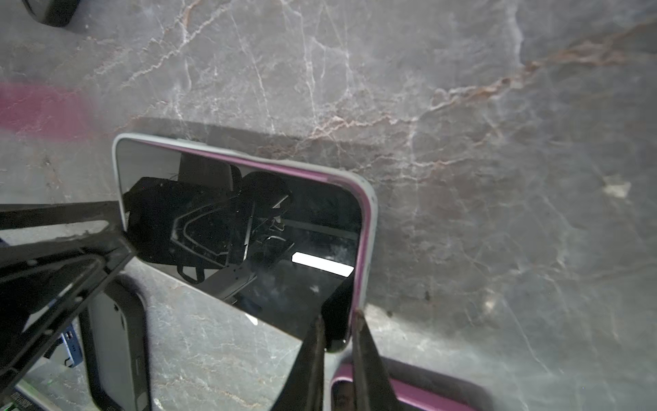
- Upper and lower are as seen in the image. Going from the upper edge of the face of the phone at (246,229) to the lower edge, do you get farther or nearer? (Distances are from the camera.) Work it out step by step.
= Normal (right, down, forward): [-0.36, 0.28, -0.89]
Result: farther
